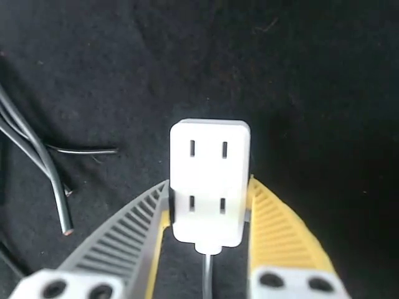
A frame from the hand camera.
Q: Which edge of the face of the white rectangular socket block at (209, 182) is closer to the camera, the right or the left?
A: Right.
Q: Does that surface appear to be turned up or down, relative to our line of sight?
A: Down.
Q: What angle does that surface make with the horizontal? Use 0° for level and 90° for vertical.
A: 3 degrees.
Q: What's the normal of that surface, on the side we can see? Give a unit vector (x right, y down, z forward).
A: x=-0.17, y=0.19, z=-0.97
